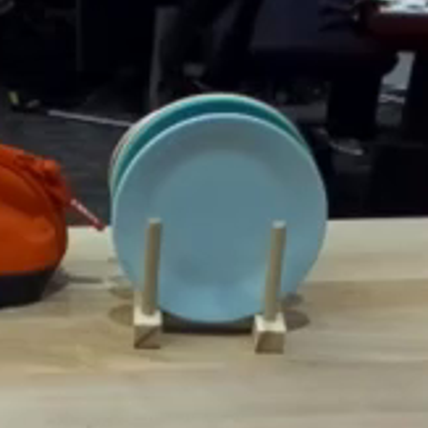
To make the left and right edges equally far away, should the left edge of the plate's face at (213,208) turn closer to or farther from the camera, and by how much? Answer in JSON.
{"turn": "farther", "degrees": 5}
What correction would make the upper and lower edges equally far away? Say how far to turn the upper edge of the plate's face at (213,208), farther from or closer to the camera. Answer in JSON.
{"turn": "farther", "degrees": 15}
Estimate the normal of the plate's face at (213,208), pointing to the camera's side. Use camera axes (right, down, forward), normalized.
x=0.08, y=0.27, z=-0.96
